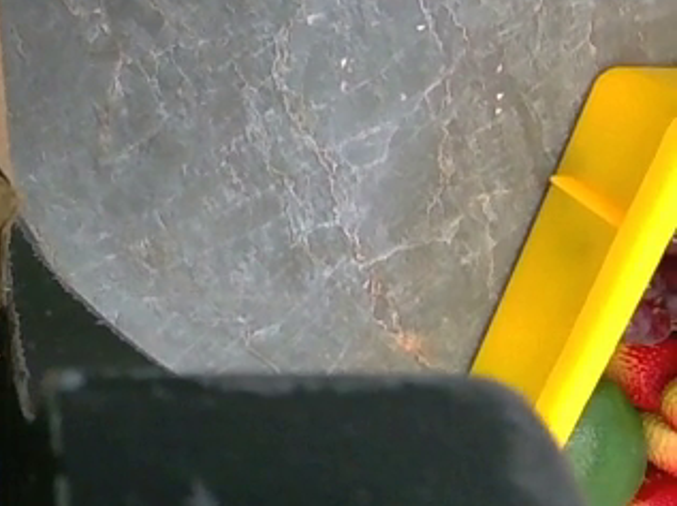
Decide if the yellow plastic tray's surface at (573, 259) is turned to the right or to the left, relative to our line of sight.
left
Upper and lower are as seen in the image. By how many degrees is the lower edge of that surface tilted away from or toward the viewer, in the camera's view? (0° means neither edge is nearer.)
4 degrees toward
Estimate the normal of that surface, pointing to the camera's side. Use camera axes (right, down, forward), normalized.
x=-0.92, y=-0.06, z=-0.39
